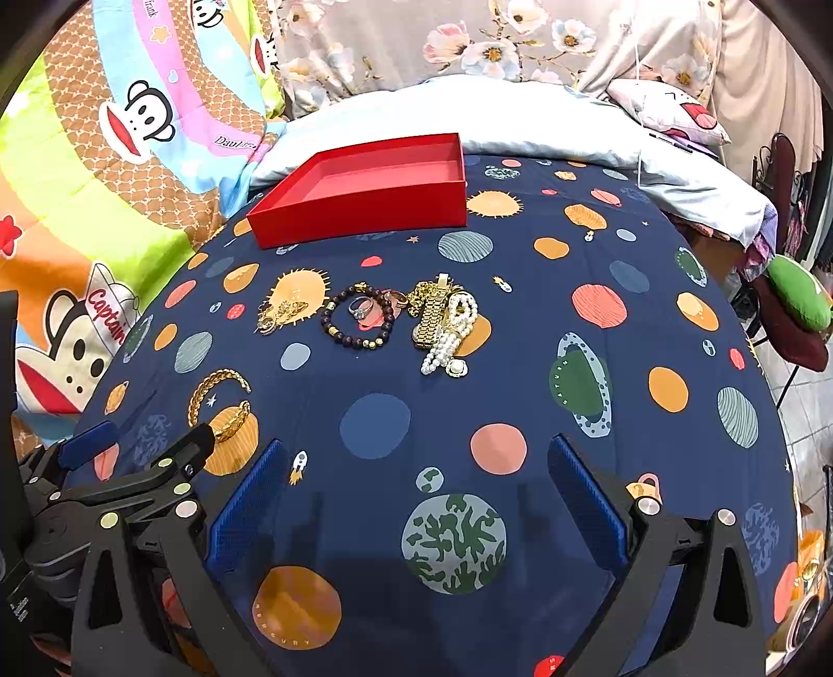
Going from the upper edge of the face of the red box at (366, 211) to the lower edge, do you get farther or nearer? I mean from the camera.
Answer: farther
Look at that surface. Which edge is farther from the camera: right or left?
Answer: the left edge
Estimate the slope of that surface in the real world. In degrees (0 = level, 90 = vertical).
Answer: 90°
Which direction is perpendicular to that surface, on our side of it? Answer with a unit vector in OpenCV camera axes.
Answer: (-0.09, 0.76, -0.65)
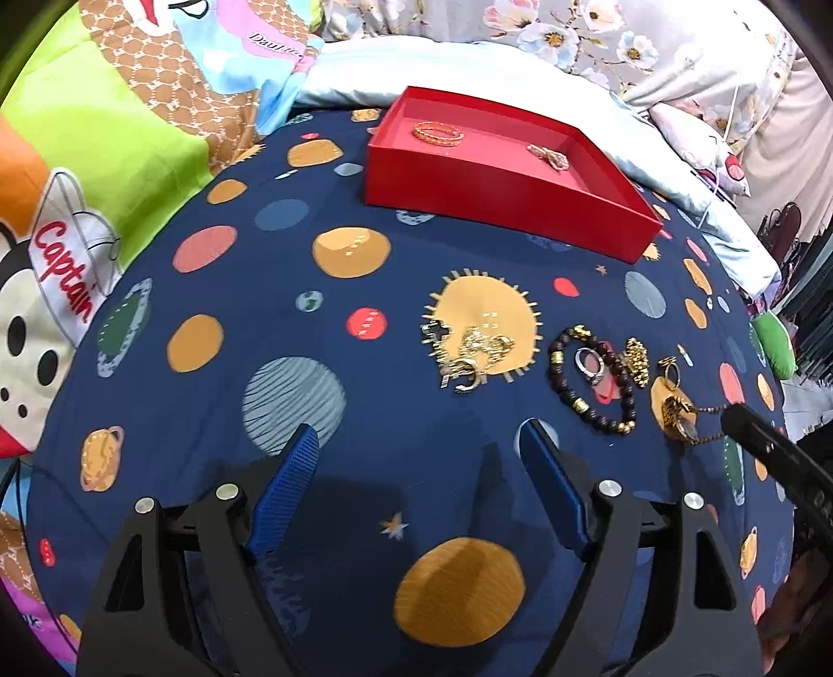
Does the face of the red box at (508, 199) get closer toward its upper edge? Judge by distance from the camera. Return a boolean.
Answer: true
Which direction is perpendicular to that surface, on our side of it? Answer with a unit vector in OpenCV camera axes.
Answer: (-0.09, 0.84, -0.53)
